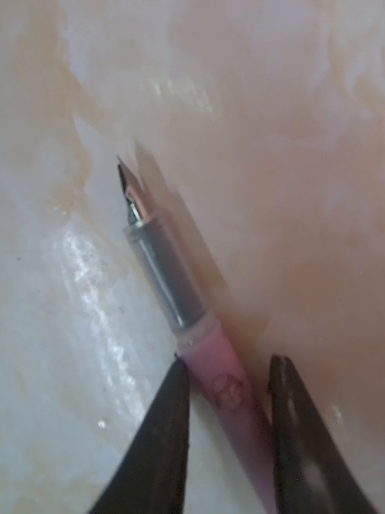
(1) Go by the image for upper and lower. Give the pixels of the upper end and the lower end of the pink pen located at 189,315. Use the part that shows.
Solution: 114,165 and 284,505
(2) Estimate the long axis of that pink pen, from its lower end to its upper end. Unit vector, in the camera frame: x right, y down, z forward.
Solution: (-0.48, -0.87, -0.13)
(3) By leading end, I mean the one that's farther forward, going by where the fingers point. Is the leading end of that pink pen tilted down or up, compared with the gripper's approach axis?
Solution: Up
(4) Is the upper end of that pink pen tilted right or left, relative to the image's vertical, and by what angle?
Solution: Left by 27 degrees
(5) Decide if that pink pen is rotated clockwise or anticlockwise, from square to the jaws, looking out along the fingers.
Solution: Anticlockwise
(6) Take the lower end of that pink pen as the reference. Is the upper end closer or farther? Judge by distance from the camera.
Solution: Closer
